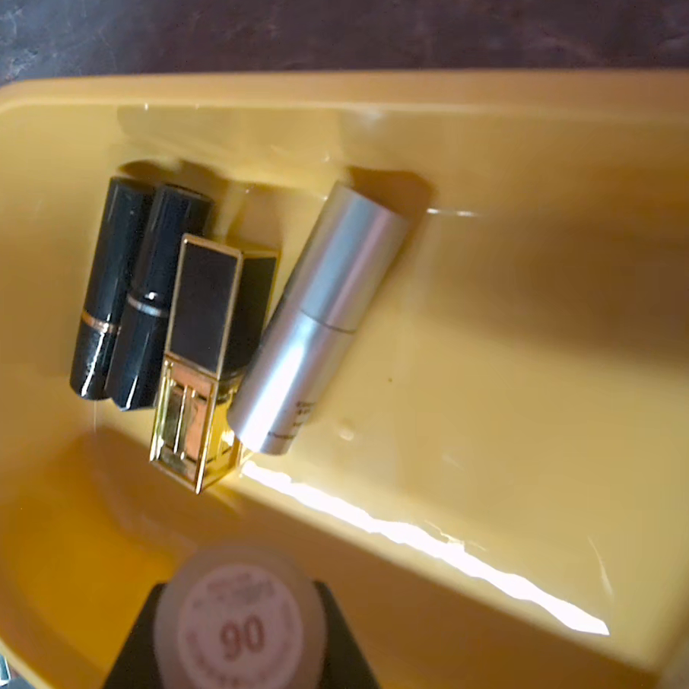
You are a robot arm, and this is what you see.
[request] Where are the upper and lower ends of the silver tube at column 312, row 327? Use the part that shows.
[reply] column 374, row 201 and column 252, row 450
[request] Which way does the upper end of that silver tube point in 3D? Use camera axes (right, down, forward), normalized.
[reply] x=0.46, y=-0.84, z=-0.28
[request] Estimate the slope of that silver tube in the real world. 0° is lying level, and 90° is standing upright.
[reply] 2 degrees
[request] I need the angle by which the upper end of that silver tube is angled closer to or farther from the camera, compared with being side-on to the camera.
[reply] closer to the camera by 18 degrees
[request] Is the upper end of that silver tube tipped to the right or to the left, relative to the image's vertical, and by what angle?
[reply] to the right by 26 degrees
